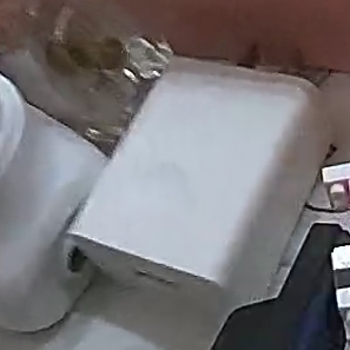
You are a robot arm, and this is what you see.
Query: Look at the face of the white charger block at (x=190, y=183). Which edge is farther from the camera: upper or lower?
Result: upper
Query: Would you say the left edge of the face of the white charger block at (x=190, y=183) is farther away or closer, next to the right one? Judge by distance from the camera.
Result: farther away
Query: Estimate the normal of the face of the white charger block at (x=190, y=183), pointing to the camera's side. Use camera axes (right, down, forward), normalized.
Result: (-0.36, -0.53, -0.77)
